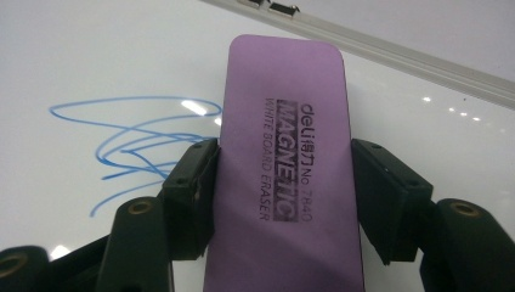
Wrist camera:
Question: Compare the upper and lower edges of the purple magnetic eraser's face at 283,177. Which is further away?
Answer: upper

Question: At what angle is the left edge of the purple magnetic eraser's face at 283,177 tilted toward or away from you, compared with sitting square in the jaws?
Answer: 0 degrees

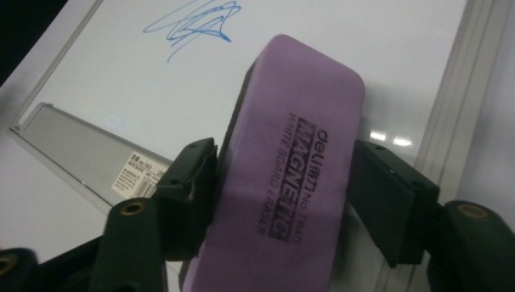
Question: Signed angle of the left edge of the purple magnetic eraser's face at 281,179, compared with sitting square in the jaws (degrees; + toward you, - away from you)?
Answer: 14

